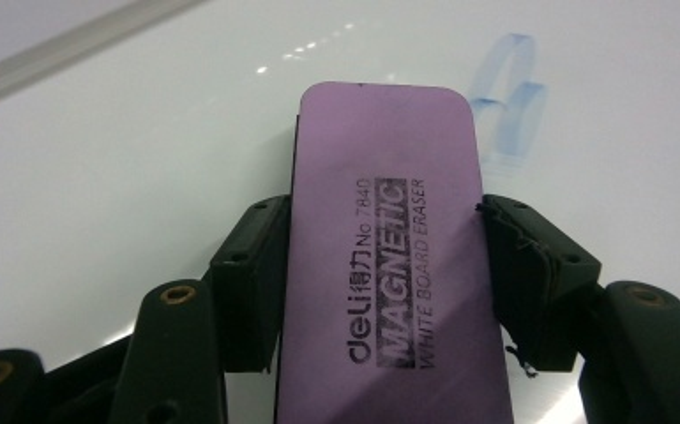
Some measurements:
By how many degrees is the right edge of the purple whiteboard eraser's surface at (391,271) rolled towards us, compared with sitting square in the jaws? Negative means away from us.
-4
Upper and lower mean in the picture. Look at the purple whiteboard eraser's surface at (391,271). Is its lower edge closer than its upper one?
Yes.
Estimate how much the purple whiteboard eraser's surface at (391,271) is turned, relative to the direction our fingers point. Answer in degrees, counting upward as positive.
40
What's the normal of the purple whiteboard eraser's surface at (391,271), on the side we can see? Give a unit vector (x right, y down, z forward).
[0.04, -0.38, -0.92]
